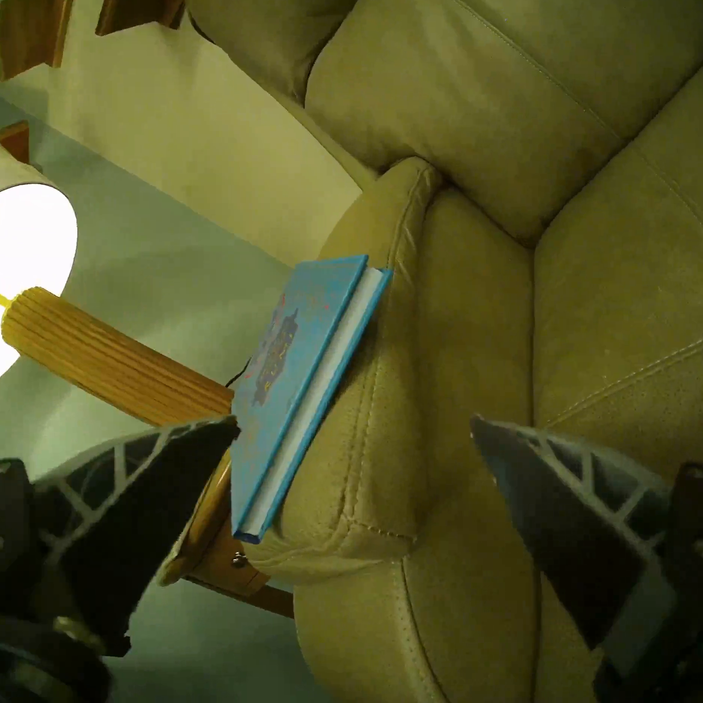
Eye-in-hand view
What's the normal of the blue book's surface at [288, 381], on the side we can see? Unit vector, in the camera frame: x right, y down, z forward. (-0.84, -0.38, -0.38)
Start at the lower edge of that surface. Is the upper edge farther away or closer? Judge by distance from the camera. farther away
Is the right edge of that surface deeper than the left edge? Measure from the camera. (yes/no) no
